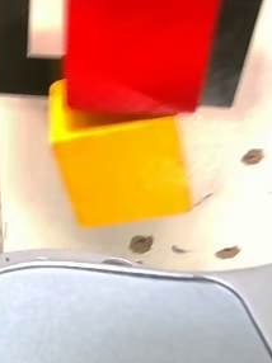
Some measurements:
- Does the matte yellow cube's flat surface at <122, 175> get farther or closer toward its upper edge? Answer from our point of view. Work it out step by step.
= Normal (right, down, forward): (0.13, 0.63, -0.76)
Result: closer
